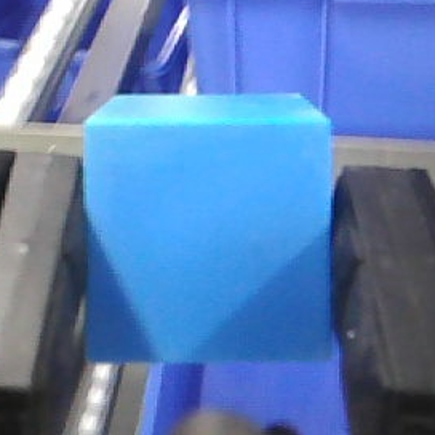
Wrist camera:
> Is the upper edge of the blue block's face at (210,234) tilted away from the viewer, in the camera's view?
No
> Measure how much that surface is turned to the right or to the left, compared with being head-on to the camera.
Right by 2 deg
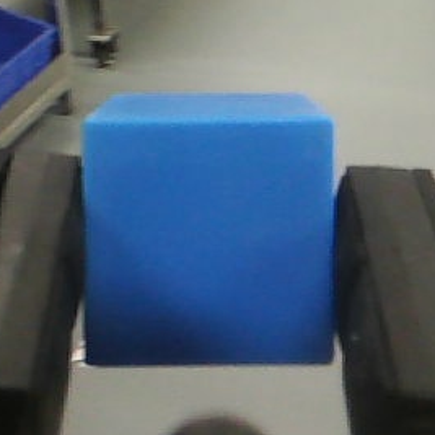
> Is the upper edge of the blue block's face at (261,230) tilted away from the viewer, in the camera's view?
No
